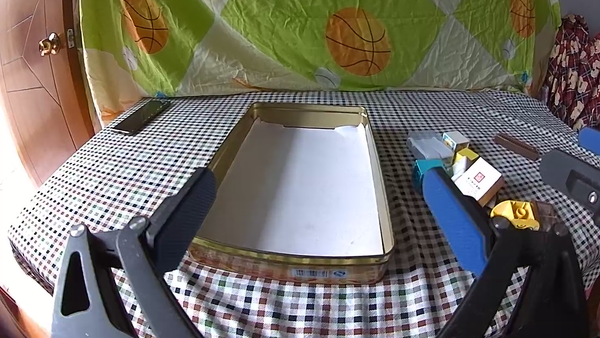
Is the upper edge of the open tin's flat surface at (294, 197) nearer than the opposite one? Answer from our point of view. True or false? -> False
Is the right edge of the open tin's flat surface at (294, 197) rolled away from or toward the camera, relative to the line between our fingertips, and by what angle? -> Away from the camera by 1 degree
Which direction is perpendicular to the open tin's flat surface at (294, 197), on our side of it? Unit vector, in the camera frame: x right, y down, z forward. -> x=-0.01, y=-0.78, z=-0.62
